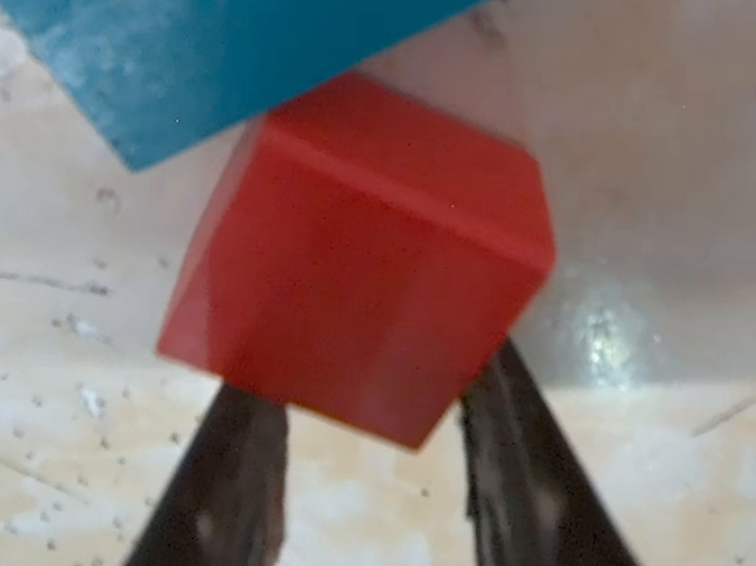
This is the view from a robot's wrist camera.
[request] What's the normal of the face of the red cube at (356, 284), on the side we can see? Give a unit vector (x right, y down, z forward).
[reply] (-0.03, 0.70, -0.71)
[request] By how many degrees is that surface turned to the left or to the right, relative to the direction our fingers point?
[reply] 2° left
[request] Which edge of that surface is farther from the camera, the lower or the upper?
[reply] Lower
